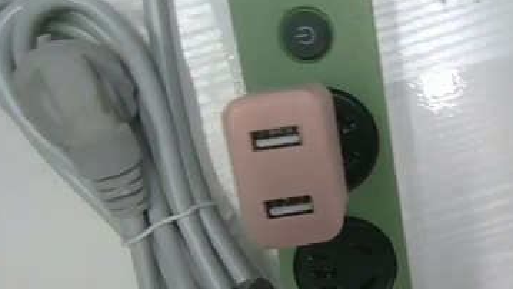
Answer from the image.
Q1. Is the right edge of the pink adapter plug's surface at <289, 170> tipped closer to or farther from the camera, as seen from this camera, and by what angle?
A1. 4 deg closer

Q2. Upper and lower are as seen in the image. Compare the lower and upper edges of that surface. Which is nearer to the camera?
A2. Upper

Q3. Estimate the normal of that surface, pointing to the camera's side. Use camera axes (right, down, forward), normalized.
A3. [-0.13, 0.14, -0.98]

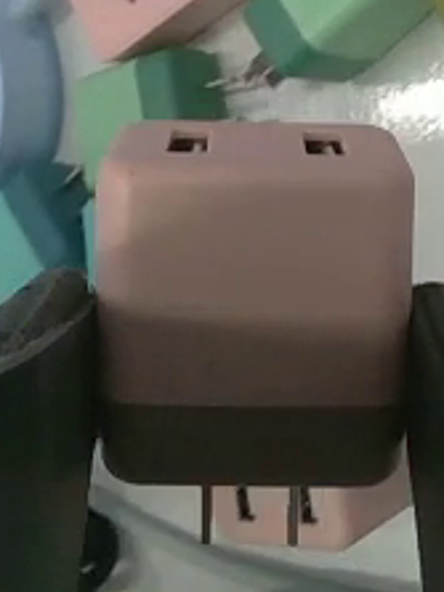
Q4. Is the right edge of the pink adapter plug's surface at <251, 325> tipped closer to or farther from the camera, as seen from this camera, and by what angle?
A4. 3 deg closer

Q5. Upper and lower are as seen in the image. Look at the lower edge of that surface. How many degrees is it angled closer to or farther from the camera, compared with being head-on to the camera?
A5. 20 deg farther

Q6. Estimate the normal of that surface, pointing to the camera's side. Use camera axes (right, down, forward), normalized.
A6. [-0.07, 0.31, -0.95]

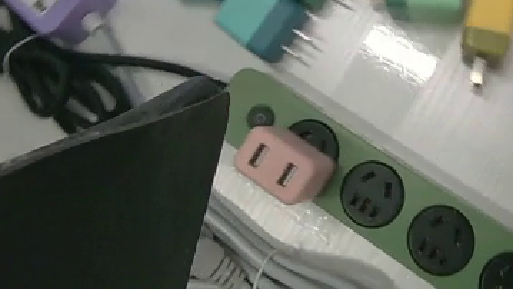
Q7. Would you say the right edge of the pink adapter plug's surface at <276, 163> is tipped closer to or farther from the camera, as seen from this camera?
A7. Closer

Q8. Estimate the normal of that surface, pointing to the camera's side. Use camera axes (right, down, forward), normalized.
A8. [-0.38, 0.02, -0.92]

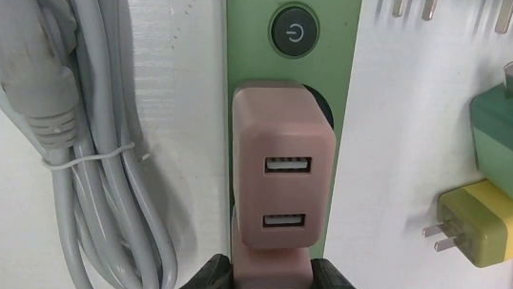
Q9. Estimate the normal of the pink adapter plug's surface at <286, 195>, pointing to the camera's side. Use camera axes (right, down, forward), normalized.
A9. [0.06, 0.37, -0.93]

